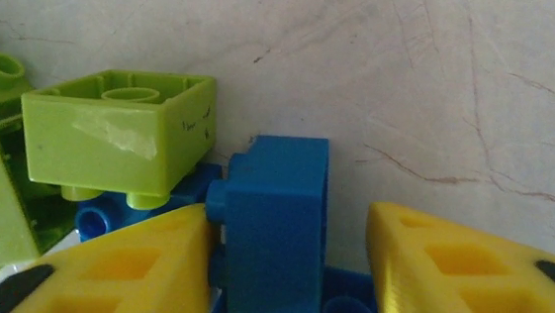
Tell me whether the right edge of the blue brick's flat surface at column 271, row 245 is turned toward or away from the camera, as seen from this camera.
Toward the camera
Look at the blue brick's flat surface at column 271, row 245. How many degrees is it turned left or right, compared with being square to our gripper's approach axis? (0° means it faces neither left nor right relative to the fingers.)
7 degrees left
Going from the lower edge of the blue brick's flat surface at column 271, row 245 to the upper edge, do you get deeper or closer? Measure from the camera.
Closer
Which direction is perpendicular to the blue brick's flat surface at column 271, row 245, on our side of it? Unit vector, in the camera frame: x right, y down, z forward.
[-0.15, 0.38, -0.91]
